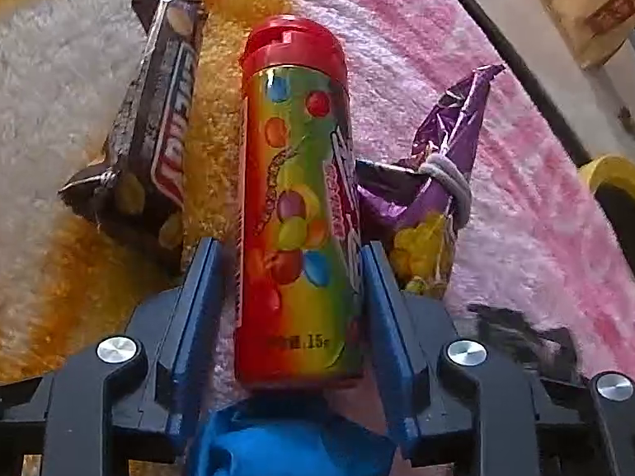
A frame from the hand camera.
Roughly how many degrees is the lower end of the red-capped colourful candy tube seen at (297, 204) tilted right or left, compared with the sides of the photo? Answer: 1 degree right
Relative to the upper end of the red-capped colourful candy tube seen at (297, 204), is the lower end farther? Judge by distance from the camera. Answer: no
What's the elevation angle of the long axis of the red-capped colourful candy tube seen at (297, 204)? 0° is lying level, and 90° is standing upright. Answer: 7 degrees
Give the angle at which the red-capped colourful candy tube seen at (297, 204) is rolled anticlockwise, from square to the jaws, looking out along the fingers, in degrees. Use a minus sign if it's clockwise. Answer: 1
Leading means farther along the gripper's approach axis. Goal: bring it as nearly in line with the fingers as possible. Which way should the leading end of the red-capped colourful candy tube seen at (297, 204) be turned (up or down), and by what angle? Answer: turn it 50 degrees down
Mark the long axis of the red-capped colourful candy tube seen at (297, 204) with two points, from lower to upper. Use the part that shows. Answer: (299, 392) and (294, 15)
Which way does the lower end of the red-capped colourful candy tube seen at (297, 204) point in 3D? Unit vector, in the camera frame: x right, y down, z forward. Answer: [0.02, 0.98, -0.21]
